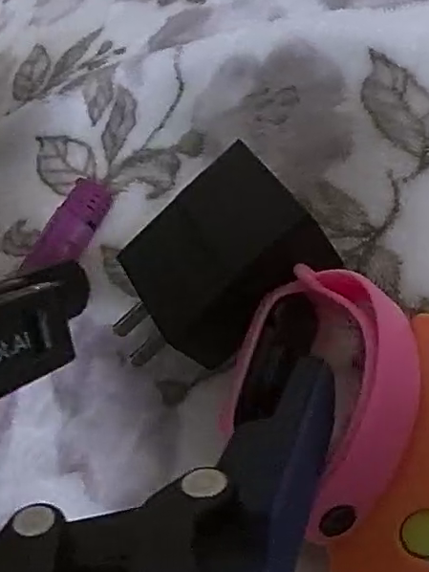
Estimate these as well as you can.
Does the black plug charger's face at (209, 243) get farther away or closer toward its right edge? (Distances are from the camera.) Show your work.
Normal (right, down, forward): x=-0.49, y=-0.37, z=-0.79
Result: closer
